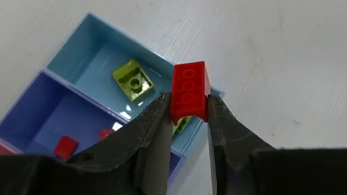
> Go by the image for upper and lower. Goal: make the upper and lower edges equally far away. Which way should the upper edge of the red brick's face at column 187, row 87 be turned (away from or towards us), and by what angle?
Turn it towards us by 40°.
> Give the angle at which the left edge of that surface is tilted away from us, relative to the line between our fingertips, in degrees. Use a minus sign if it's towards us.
7
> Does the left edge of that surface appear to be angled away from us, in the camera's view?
Yes.
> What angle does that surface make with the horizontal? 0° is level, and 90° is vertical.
31°.
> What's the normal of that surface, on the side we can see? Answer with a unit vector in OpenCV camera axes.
x=-0.20, y=-0.61, z=-0.76
